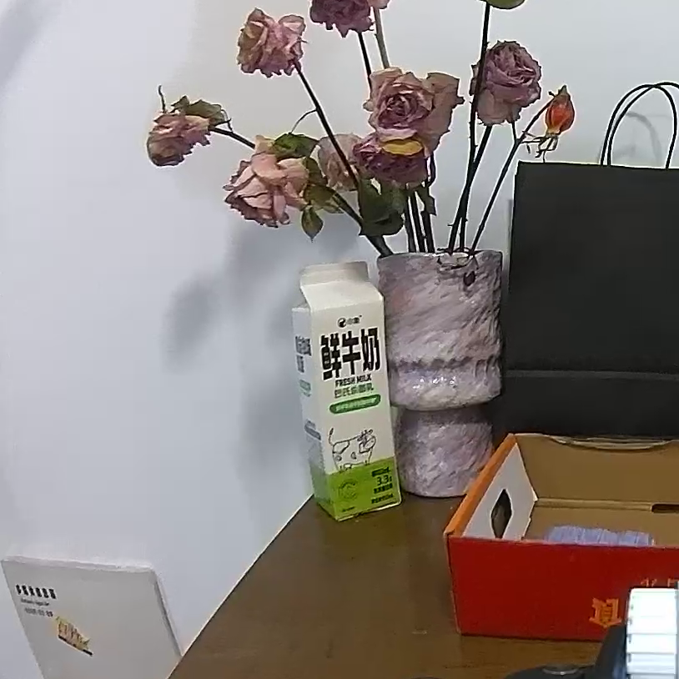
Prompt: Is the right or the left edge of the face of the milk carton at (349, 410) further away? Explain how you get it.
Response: Normal (right, down, forward): (0.29, 0.06, -0.95)
Result: right

